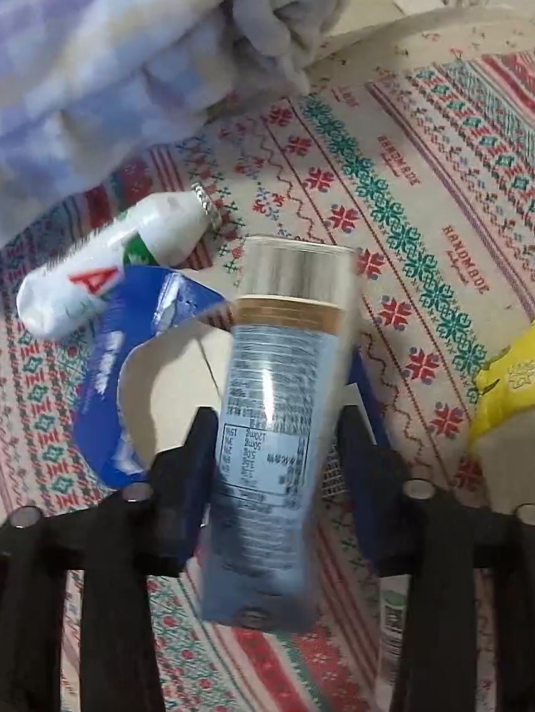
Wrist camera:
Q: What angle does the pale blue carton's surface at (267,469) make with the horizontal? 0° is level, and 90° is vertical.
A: 2°
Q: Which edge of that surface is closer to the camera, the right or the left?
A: the right edge
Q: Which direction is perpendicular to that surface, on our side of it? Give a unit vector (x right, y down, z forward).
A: (-0.15, -0.22, -0.96)
